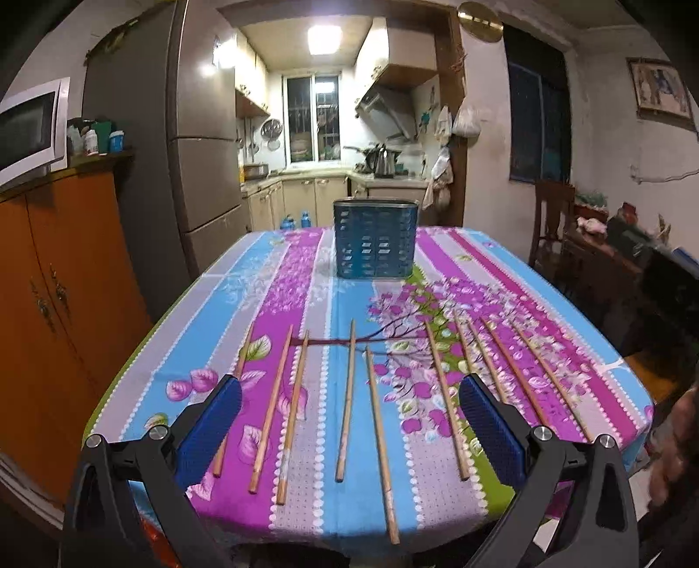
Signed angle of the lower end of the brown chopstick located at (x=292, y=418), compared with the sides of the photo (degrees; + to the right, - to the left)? -9
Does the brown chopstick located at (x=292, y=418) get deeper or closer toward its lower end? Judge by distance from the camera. Closer.
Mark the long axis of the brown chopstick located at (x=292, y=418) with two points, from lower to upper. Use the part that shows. (x=279, y=505) and (x=307, y=330)
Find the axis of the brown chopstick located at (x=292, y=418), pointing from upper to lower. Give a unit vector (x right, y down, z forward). [0.01, 0.47, -0.89]
